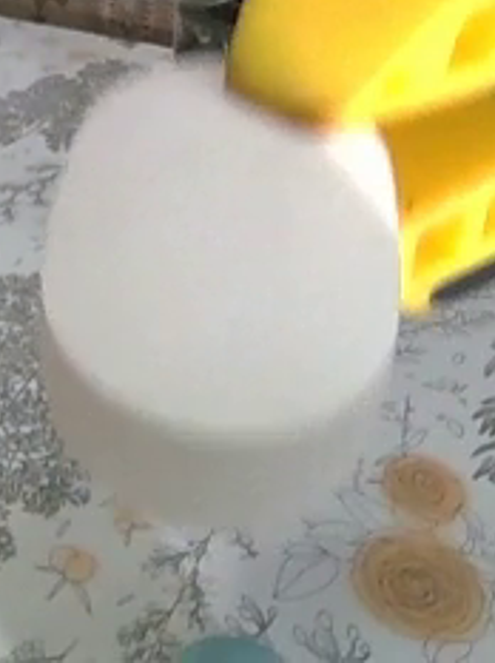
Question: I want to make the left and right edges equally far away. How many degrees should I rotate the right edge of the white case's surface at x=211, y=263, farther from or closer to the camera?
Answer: turn it 7° closer to the camera

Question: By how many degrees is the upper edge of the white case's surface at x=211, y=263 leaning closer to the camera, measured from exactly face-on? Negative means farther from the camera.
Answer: -36

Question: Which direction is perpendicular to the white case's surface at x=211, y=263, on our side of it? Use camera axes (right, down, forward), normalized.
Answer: [0.12, -0.54, -0.83]

